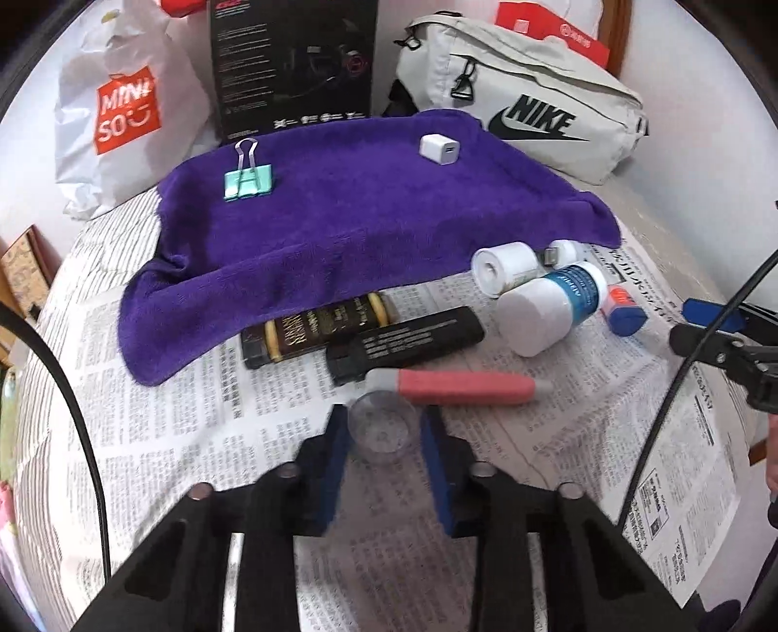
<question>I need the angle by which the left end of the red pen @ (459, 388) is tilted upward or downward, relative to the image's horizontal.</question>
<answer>up by 2°</answer>
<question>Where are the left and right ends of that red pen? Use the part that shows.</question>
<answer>(365, 382) and (552, 390)</answer>
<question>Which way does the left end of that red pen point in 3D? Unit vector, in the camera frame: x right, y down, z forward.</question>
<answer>[-1.00, -0.08, -0.04]</answer>
